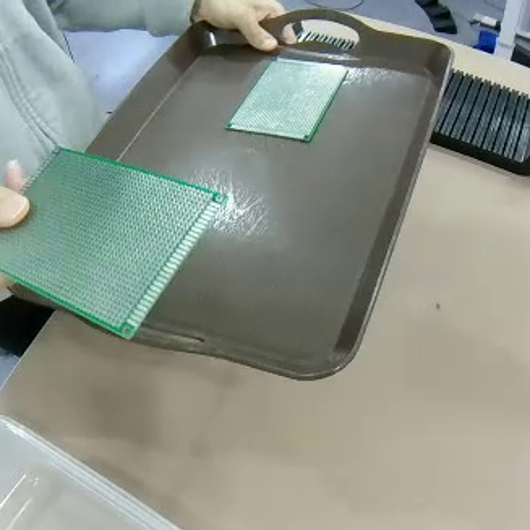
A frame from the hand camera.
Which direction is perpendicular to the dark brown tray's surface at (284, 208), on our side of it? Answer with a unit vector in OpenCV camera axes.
x=-0.22, y=-0.59, z=-0.78
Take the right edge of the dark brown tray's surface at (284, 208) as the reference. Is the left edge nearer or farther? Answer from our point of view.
farther
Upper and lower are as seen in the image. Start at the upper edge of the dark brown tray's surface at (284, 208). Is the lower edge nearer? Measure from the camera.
yep
